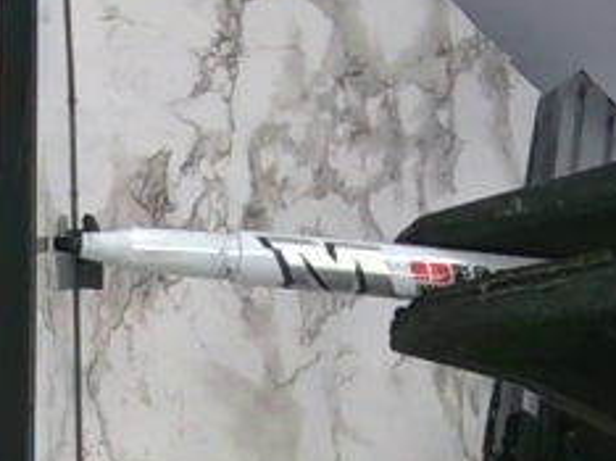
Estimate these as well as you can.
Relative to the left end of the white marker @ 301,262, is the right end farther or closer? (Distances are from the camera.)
Farther
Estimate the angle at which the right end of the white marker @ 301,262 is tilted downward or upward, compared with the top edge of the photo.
4° downward
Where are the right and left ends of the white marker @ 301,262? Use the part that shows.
537,279 and 79,247
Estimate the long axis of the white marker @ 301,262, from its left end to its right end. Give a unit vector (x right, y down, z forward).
x=0.95, y=0.09, z=0.28
